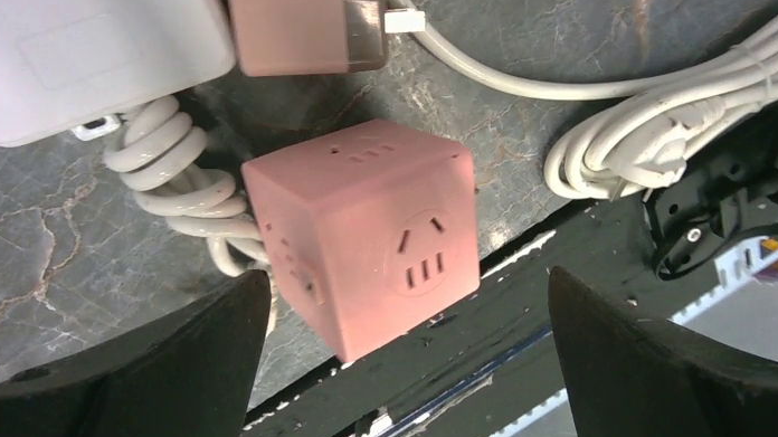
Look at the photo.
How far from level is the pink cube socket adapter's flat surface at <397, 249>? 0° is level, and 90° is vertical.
19 degrees
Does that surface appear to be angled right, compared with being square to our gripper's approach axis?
yep
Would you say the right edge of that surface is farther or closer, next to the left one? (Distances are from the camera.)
farther
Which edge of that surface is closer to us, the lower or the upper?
upper
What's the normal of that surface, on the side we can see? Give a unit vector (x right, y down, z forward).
x=0.50, y=0.24, z=-0.83
